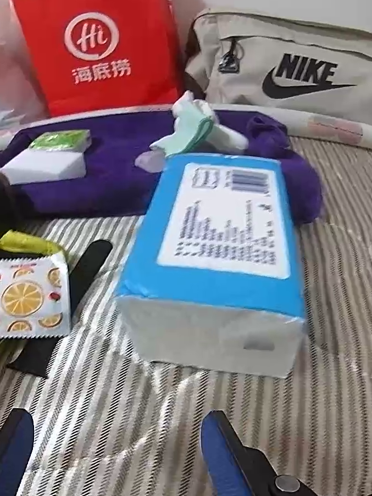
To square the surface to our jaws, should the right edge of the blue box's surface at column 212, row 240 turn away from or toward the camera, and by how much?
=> turn it away from the camera by 11°
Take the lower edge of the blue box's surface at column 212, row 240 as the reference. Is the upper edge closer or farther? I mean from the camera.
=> farther
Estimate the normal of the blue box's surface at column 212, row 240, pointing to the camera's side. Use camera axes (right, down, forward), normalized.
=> x=-0.04, y=-0.77, z=-0.64
